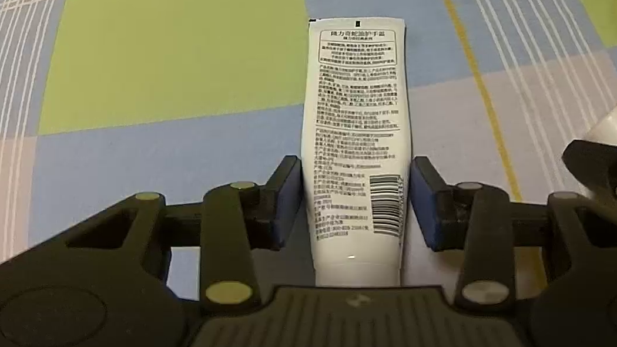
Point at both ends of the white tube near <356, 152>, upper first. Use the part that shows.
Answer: <353, 17> and <360, 286>
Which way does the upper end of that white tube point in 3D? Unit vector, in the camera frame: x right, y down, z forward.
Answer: [0.03, -0.93, 0.36]
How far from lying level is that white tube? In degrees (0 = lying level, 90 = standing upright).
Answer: 5 degrees
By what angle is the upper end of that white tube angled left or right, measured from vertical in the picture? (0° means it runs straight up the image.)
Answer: left by 1 degree
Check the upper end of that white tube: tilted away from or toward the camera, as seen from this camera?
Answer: away from the camera
